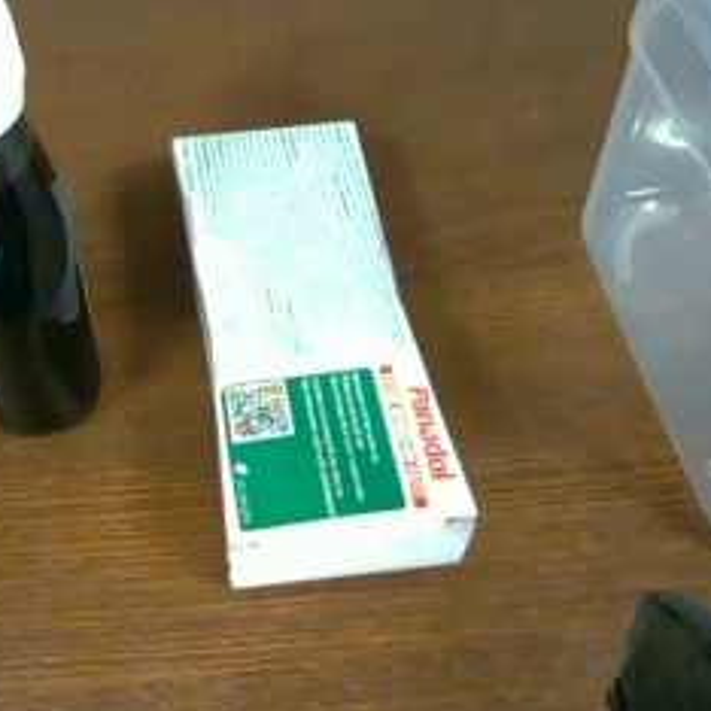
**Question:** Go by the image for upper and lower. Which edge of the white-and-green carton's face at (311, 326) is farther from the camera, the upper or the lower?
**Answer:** the upper edge

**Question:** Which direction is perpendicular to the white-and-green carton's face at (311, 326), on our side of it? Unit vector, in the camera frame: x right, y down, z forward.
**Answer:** [0.06, -0.57, -0.82]

